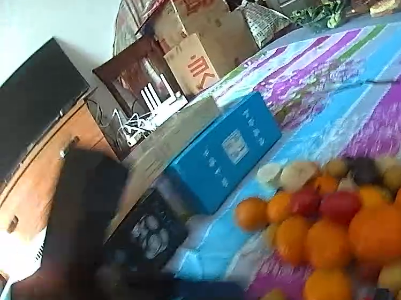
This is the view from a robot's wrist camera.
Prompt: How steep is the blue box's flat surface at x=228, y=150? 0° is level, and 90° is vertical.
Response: 87 degrees

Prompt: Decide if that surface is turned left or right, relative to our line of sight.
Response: right

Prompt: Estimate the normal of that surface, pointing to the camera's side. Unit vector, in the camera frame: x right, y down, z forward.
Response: (0.50, -0.13, -0.86)

